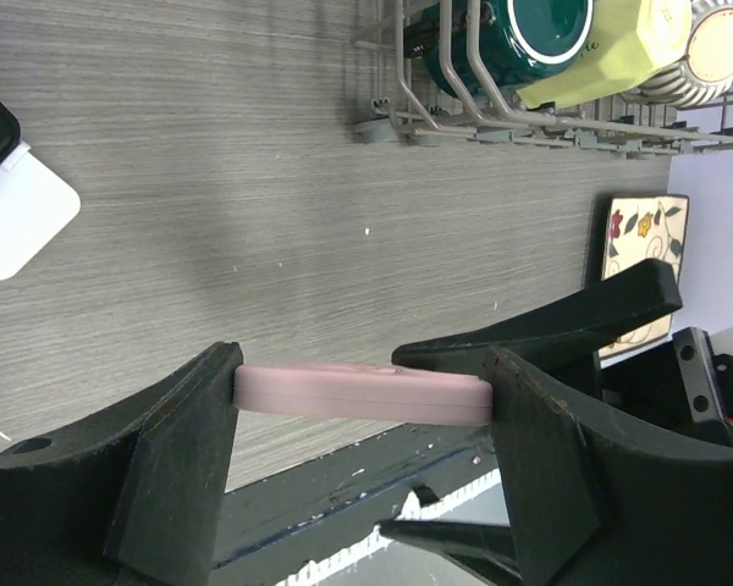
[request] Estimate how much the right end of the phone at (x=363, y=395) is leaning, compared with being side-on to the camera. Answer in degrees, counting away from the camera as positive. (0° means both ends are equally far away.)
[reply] 2
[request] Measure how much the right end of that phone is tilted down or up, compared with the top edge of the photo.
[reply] Down by 4°
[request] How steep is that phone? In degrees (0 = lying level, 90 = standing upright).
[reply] 34°
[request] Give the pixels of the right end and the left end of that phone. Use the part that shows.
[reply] (x=492, y=403) and (x=233, y=386)
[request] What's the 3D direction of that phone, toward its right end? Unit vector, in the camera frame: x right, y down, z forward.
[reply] x=1.00, y=0.07, z=0.02
